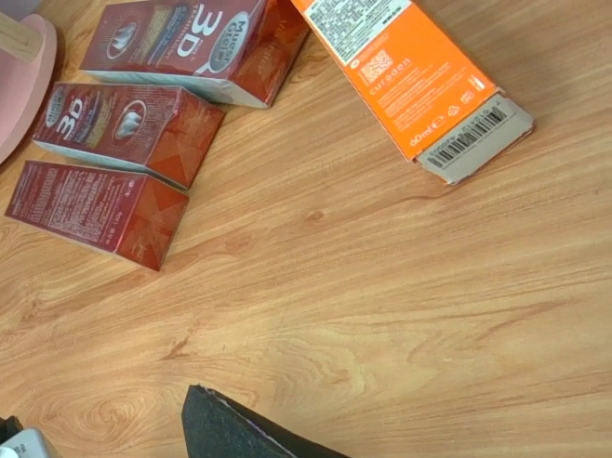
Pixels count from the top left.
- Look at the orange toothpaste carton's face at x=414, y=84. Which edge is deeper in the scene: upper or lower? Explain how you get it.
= Normal (right, down, forward): [-0.60, -0.33, -0.73]
Result: upper
